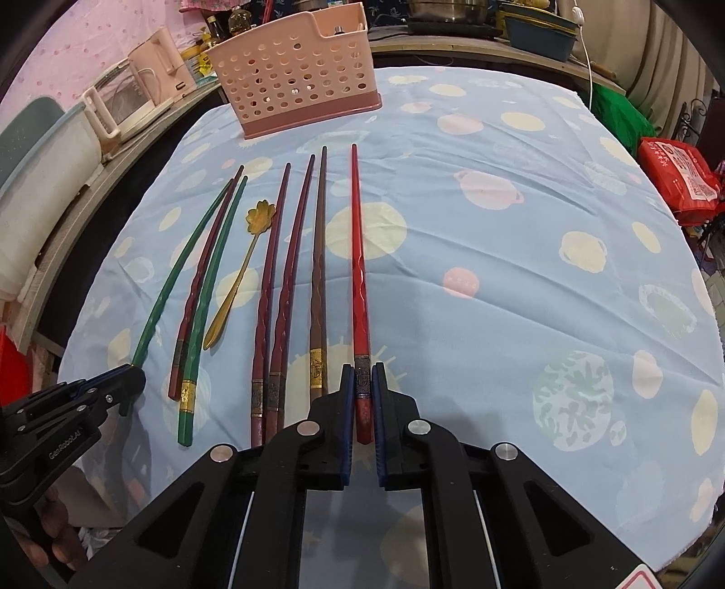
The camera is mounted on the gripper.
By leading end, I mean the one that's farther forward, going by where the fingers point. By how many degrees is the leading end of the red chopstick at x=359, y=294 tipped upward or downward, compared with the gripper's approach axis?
Up by 44 deg

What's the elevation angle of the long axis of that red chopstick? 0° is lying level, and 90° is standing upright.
2 deg

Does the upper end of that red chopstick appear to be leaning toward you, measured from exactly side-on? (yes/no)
No

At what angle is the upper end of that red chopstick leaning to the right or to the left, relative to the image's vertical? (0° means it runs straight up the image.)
Left by 2 deg

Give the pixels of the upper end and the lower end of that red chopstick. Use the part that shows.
x=354, y=144 and x=365, y=444

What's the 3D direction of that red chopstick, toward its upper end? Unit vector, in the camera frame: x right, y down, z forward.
x=-0.04, y=-0.83, z=0.55

